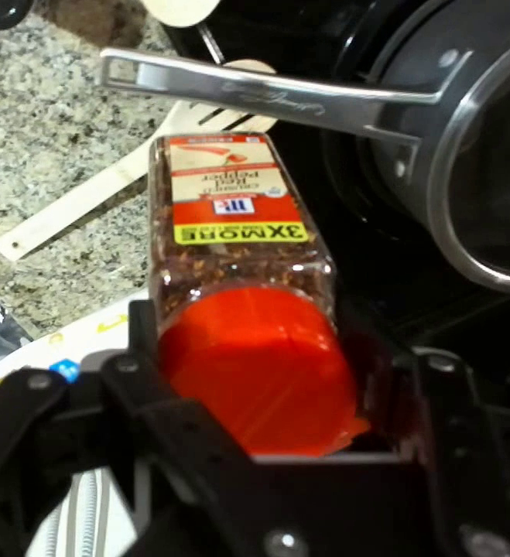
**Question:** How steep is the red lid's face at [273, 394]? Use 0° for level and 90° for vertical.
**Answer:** 6 degrees

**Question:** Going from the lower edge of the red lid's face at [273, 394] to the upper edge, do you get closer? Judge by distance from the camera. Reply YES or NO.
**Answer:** YES

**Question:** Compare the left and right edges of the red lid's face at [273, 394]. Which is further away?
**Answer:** right

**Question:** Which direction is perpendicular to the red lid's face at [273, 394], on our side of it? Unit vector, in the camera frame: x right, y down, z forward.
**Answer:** x=0.19, y=0.43, z=-0.88

